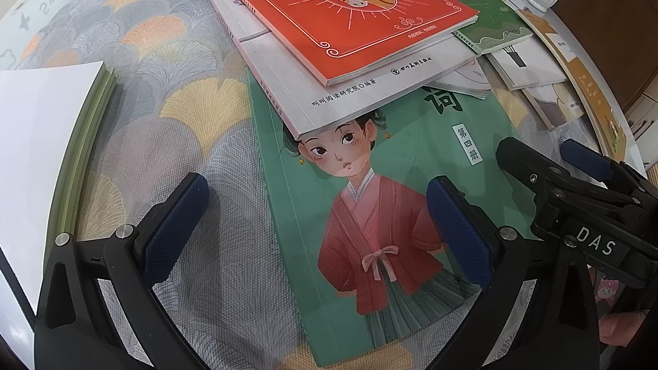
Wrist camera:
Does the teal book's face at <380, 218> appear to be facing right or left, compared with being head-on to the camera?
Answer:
Right
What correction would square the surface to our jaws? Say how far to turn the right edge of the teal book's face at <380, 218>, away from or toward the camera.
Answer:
Turn it 5 degrees toward the camera
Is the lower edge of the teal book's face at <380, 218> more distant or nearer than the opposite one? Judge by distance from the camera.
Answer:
Nearer
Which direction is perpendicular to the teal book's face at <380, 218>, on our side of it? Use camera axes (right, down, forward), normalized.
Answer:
[0.14, -0.34, -0.93]
